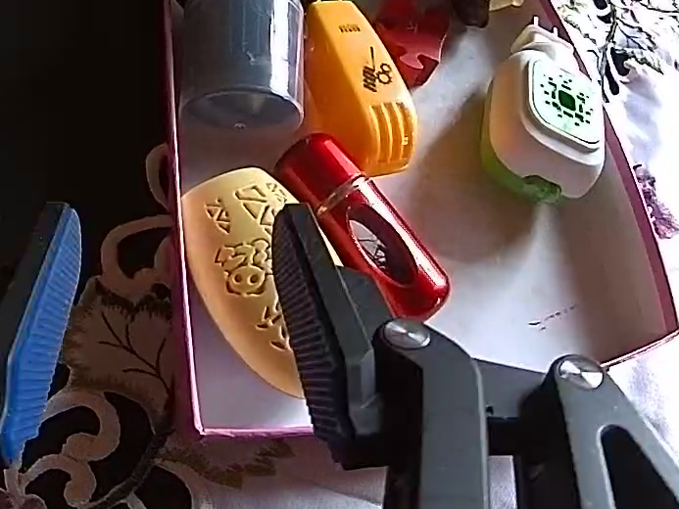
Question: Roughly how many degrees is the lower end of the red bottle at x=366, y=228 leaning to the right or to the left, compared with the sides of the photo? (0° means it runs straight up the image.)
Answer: 39° to the right

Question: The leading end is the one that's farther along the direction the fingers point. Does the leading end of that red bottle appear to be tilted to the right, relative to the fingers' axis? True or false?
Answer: False

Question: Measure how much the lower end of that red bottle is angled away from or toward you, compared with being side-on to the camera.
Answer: 2° toward me

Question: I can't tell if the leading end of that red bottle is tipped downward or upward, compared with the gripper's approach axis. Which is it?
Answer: Upward

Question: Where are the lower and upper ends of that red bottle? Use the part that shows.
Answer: x=434, y=313 and x=296, y=143

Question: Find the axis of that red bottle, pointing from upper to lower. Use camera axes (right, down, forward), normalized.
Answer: (0.62, 0.78, -0.02)

